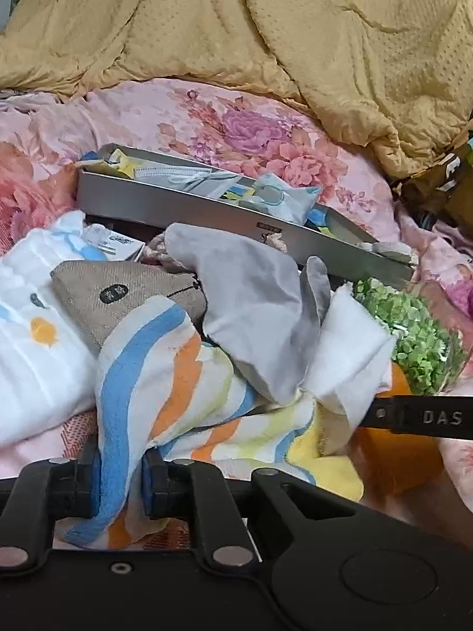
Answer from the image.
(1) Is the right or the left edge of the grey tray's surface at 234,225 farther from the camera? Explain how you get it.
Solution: Normal (right, down, forward): [0.13, 0.56, -0.82]
Result: the right edge
